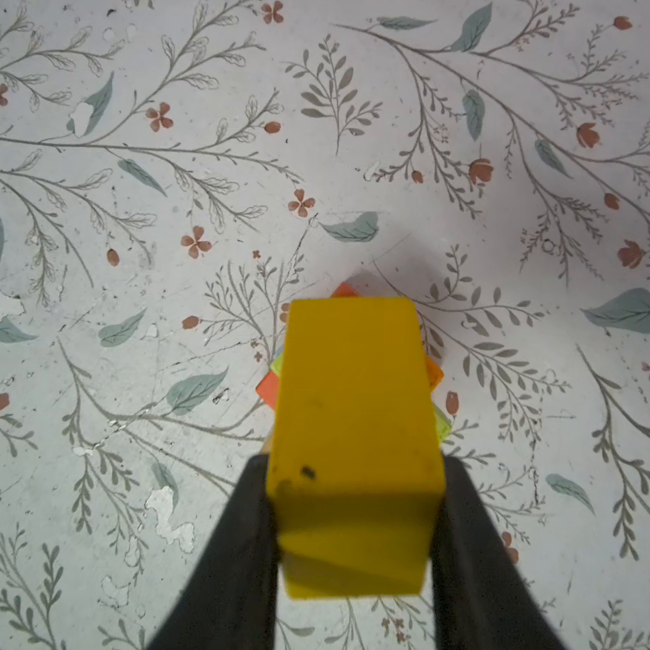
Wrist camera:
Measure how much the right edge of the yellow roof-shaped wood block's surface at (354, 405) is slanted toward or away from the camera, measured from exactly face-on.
0°.
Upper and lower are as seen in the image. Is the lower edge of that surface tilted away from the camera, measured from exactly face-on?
No.
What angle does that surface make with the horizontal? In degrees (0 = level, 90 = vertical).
49°.
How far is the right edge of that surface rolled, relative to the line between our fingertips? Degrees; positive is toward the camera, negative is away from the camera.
0
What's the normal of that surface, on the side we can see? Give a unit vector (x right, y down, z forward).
x=-0.04, y=-0.67, z=-0.74
